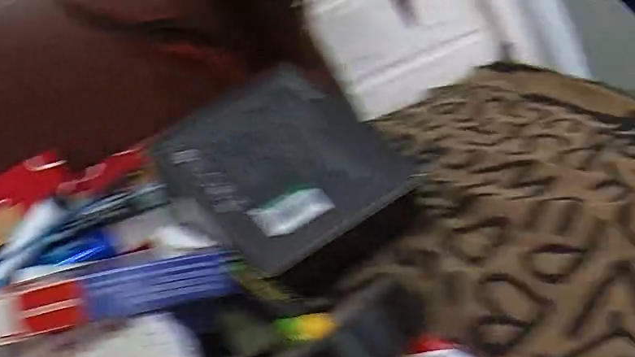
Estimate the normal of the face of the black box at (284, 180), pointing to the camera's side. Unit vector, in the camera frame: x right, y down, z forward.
[-0.03, -0.61, -0.80]
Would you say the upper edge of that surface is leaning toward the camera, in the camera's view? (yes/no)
no
